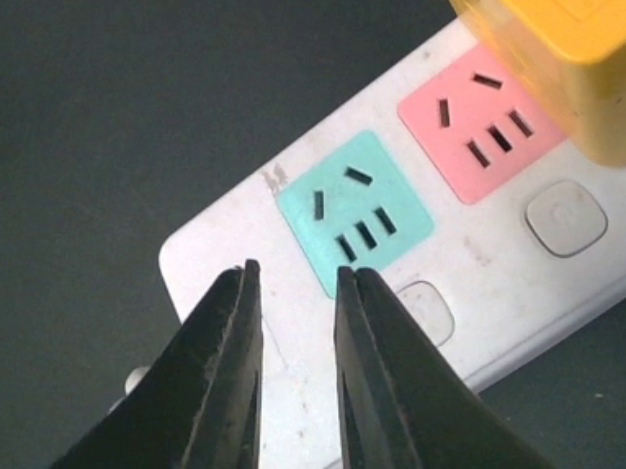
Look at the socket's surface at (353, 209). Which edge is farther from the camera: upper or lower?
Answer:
upper
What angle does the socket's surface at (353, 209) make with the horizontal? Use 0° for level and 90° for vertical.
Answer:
1 deg
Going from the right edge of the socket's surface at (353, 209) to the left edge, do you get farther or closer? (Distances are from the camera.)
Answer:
farther
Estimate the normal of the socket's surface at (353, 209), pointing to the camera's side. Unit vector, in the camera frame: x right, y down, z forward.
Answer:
x=-0.40, y=-0.15, z=-0.90
